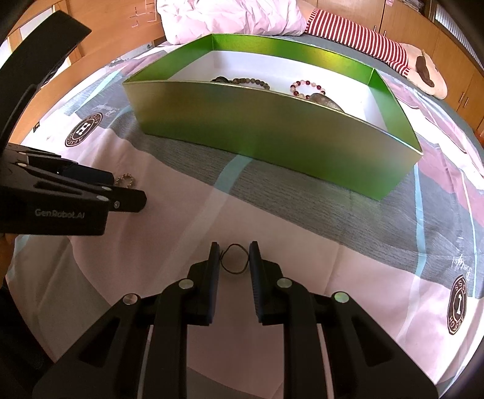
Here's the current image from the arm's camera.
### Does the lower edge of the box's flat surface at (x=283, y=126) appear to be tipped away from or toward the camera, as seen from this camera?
away

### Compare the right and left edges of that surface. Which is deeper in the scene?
left

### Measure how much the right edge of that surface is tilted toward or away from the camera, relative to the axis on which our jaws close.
21 degrees toward

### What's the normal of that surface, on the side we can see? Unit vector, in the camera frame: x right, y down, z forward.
[-0.34, 0.82, -0.46]

